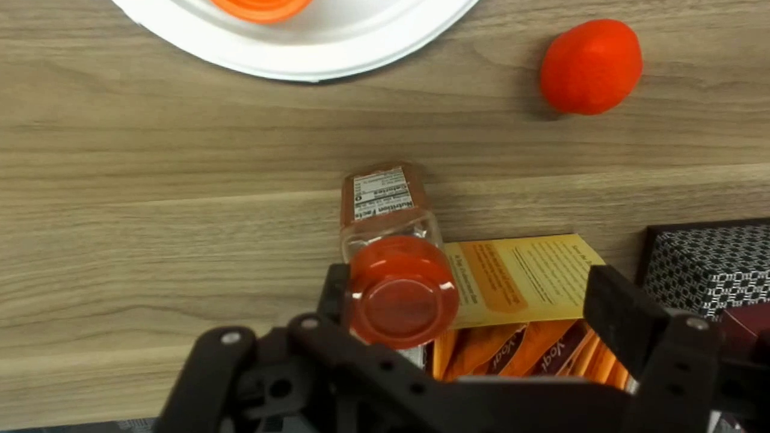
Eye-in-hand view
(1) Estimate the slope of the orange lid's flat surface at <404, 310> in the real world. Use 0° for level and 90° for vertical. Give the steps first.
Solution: Normal (right, down, forward): [0.09, 0.39, -0.92]
Up: [0.07, 0.43, -0.90]
Result: 3 degrees.
